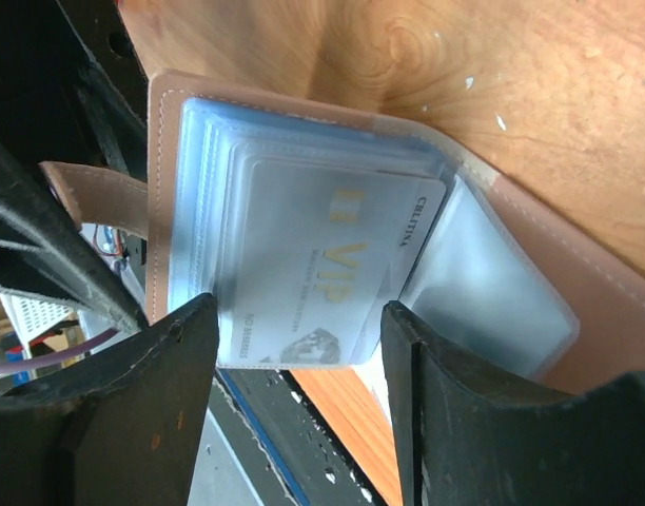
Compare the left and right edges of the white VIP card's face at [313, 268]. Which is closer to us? left
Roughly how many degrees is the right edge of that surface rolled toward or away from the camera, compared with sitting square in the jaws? away by 9 deg
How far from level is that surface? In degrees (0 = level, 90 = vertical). 62 deg
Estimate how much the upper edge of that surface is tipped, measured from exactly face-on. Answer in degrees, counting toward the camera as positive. 39
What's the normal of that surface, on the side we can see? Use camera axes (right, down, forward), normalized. (0.16, 0.59, -0.79)
